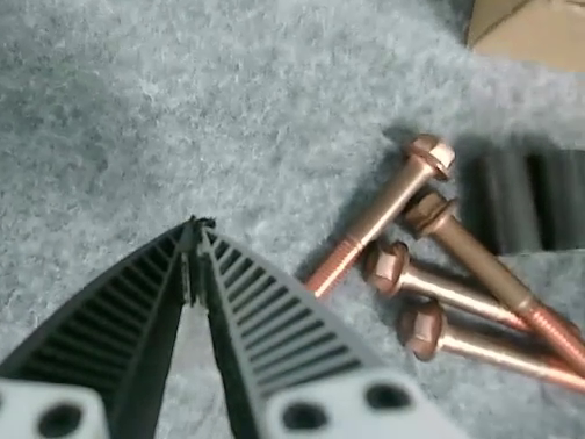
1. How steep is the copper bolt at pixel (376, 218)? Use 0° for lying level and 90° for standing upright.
5°
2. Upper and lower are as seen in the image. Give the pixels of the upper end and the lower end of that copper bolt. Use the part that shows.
(443, 142) and (311, 291)
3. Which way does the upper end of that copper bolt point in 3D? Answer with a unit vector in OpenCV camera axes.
(0.66, -0.75, 0.01)
